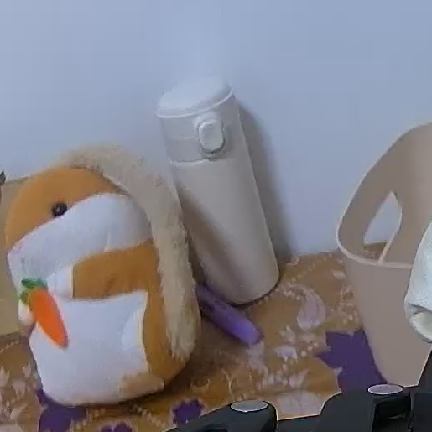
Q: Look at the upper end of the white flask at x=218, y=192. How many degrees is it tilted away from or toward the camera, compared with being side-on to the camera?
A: 26° toward.
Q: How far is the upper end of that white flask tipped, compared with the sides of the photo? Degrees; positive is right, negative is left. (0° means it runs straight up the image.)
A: -14
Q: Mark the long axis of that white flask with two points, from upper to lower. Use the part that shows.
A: x=193, y=80 and x=248, y=304
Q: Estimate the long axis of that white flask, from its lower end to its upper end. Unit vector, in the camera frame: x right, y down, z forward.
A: x=-0.24, y=-0.86, z=-0.45
